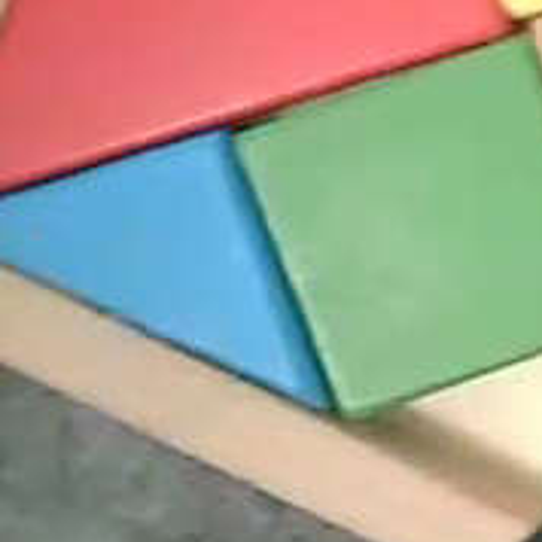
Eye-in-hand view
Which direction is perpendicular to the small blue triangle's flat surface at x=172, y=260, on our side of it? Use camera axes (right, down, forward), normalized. x=-0.44, y=0.18, z=-0.88
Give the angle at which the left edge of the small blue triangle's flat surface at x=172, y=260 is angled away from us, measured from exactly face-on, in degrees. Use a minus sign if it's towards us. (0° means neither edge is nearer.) 30
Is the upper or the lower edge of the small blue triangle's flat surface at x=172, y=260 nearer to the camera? upper
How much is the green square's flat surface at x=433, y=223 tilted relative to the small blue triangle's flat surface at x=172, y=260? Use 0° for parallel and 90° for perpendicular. 2°
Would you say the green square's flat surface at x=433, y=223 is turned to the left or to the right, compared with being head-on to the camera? left
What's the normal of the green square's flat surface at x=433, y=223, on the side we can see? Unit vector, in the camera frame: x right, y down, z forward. x=-0.42, y=0.16, z=-0.89
